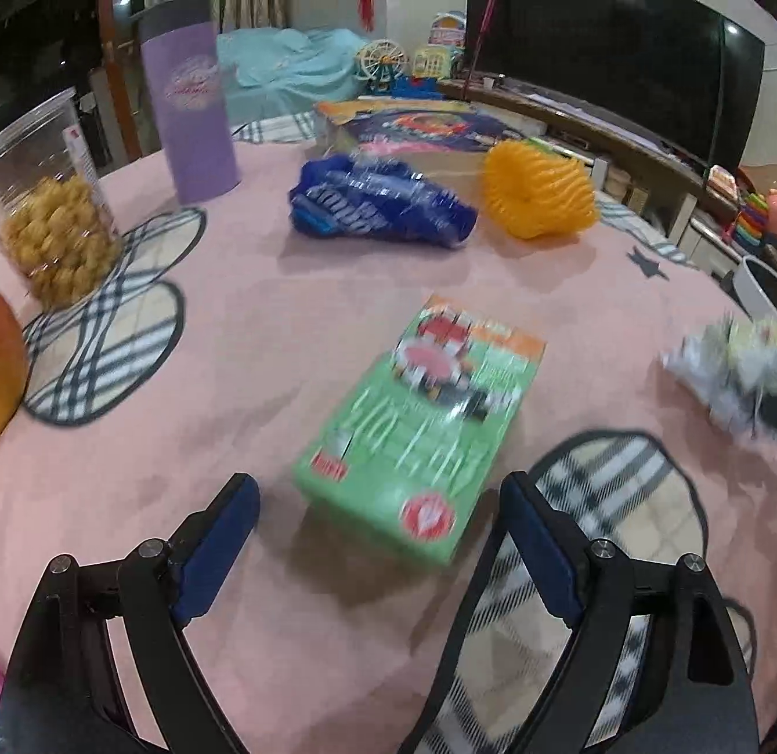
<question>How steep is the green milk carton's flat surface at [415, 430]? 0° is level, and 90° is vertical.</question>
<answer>2°</answer>
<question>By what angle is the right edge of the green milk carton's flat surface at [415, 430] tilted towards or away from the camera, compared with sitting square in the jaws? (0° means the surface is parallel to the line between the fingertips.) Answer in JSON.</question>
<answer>{"direction": "towards", "degrees": 1}</answer>
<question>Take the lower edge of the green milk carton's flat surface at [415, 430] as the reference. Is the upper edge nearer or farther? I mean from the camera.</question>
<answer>Farther</answer>
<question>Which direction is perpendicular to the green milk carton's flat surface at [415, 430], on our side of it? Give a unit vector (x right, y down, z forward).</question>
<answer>x=0.02, y=-0.57, z=-0.82</answer>
